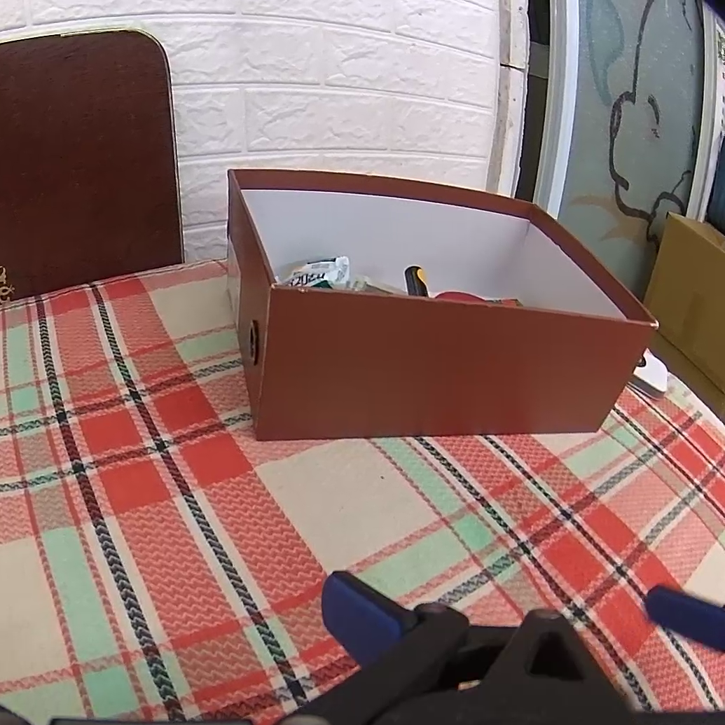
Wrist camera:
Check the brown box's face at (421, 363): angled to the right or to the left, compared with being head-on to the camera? right
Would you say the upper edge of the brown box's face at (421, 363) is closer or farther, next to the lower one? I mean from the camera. closer
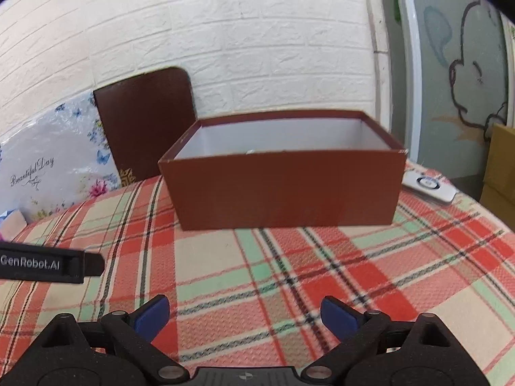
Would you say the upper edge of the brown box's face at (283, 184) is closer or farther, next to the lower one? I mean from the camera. closer
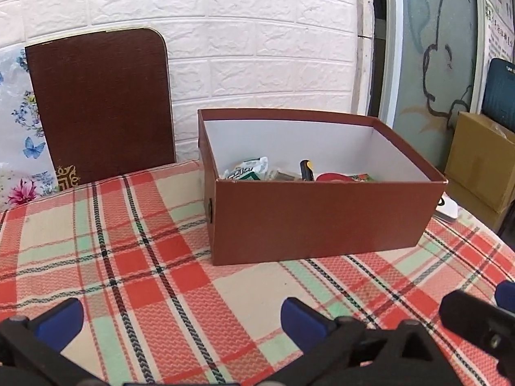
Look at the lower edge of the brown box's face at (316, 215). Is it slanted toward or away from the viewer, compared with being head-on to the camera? away
